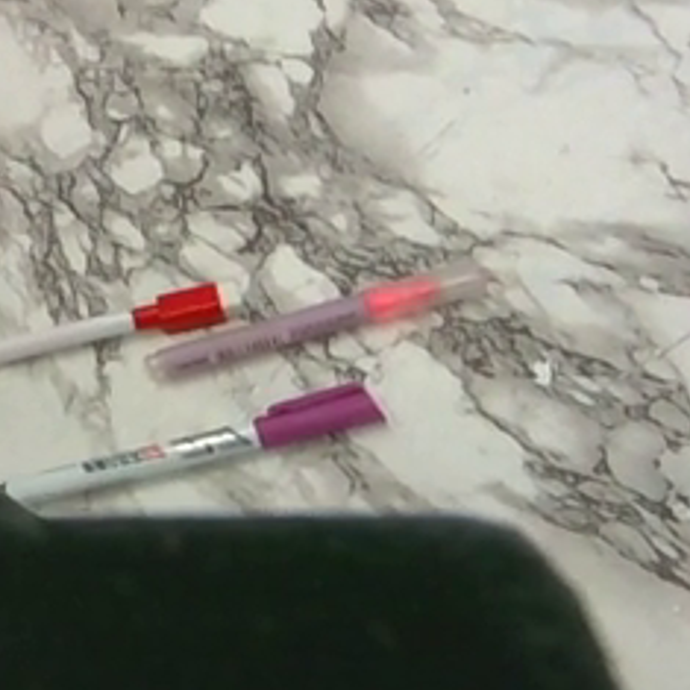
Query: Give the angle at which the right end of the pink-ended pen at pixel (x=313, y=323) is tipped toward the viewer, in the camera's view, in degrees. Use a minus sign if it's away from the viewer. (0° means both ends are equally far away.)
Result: -2
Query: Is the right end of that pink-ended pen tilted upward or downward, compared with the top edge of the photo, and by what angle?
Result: Up by 15 degrees
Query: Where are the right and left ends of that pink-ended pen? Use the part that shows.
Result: (x=490, y=274) and (x=151, y=367)
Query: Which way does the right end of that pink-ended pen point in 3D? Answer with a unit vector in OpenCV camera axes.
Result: [0.95, -0.30, 0.06]
